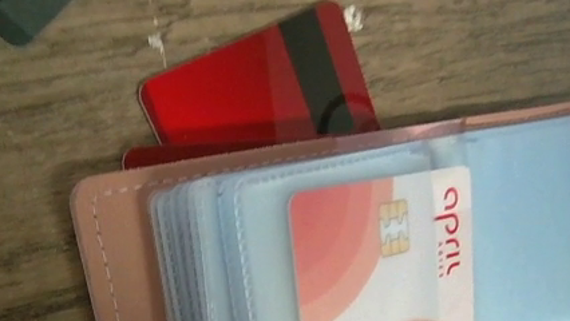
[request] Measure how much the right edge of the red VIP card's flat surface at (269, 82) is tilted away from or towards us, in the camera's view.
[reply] Away from us by 34°
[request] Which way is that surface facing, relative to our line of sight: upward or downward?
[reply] Upward
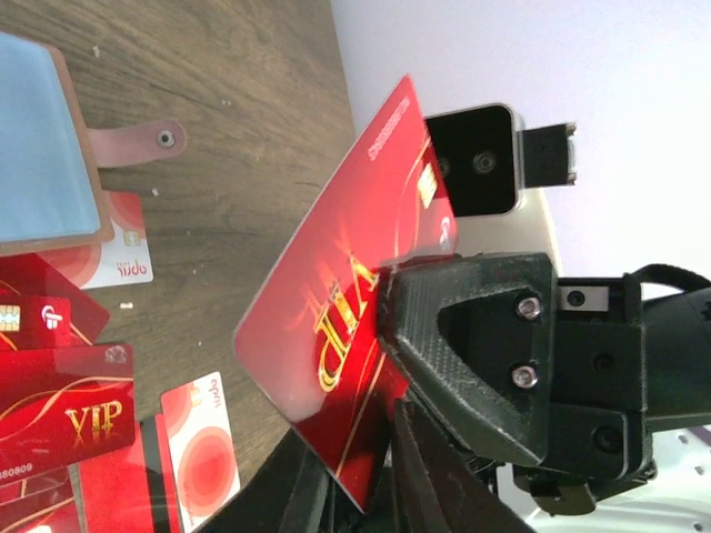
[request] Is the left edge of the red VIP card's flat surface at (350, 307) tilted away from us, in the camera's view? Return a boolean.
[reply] False
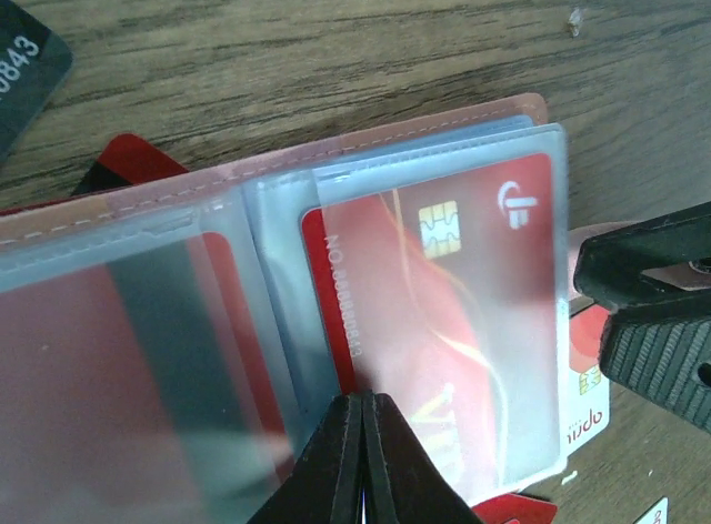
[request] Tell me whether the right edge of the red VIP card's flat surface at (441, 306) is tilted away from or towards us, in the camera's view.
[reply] Away from us
